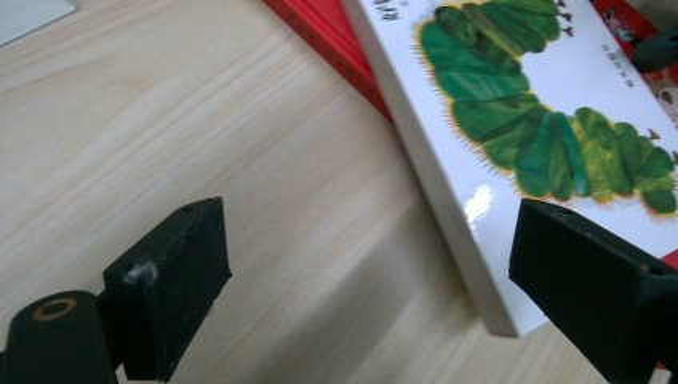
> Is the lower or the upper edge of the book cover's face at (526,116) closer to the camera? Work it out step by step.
Normal (right, down, forward): [0.21, -0.32, -0.93]
Result: Lower
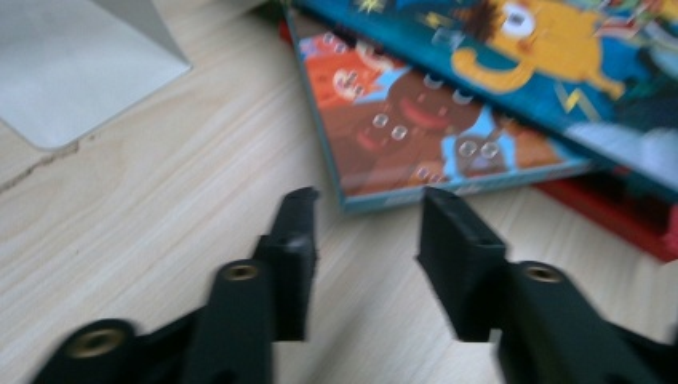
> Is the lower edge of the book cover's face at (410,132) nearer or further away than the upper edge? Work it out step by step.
Normal (right, down, forward): [0.09, -0.54, -0.83]
Result: Nearer
